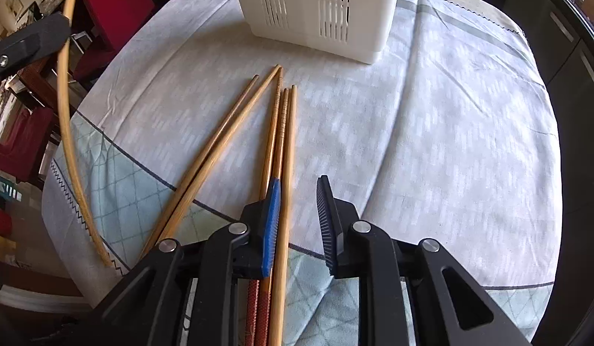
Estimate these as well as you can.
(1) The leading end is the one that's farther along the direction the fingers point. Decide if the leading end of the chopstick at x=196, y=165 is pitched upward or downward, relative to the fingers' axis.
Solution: Up
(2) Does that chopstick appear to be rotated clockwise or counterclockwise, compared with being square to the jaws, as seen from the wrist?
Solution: CW
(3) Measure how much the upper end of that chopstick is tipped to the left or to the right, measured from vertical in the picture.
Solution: 32° right
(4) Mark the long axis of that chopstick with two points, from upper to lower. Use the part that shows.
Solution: x=259, y=75 and x=142, y=259
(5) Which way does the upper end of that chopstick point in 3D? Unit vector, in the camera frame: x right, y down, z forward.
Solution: x=0.47, y=-0.86, z=0.22
